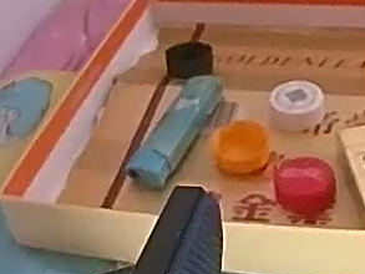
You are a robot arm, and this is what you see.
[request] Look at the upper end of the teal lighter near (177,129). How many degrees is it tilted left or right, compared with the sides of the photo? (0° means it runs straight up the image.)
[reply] Right by 35 deg.
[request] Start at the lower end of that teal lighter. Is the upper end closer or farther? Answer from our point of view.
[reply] Farther.
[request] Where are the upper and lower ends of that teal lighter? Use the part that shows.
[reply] (214,76) and (140,183)
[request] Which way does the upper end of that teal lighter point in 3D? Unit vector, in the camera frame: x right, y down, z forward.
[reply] x=0.44, y=-0.64, z=0.63
